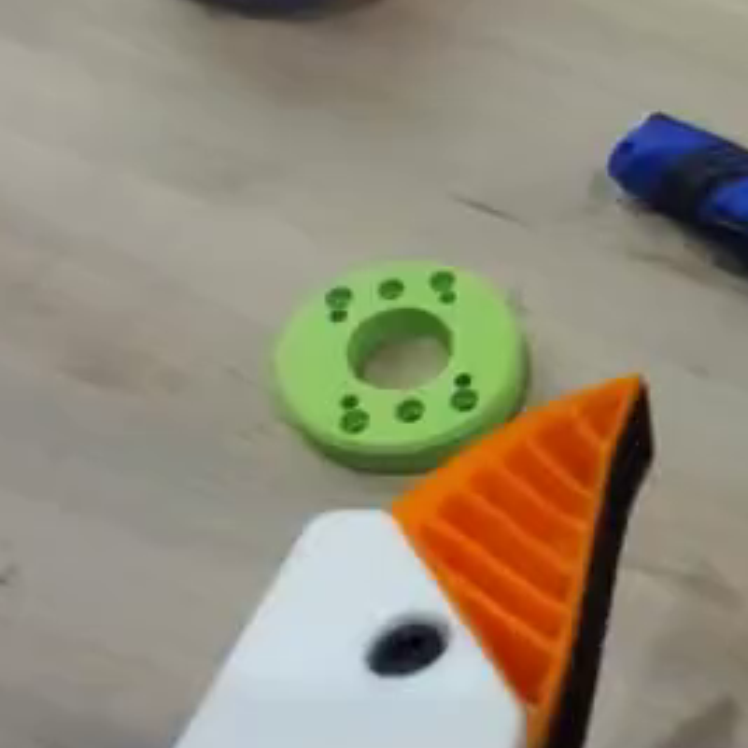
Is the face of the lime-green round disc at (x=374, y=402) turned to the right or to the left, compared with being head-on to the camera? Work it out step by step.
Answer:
Normal (right, down, forward): x=-0.20, y=-0.43, z=-0.88
Result: Left.
